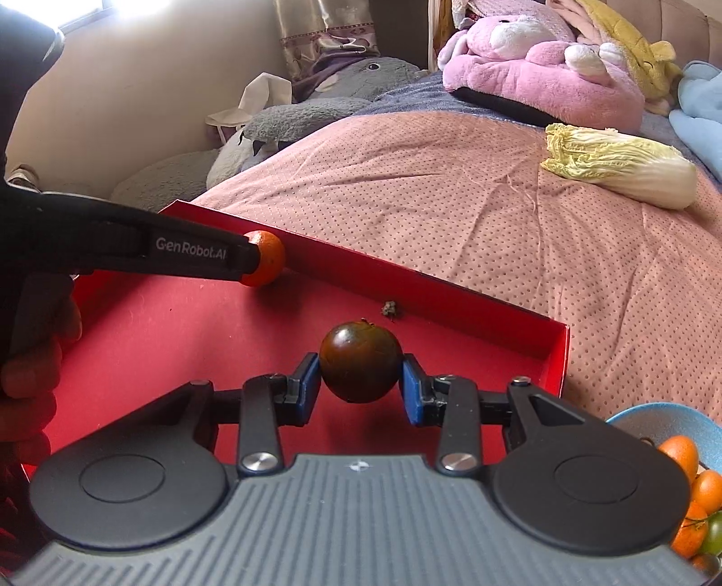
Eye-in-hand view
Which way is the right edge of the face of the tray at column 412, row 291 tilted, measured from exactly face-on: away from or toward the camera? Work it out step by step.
Normal (right, down, forward): x=-0.47, y=0.56, z=-0.68
Result: Toward
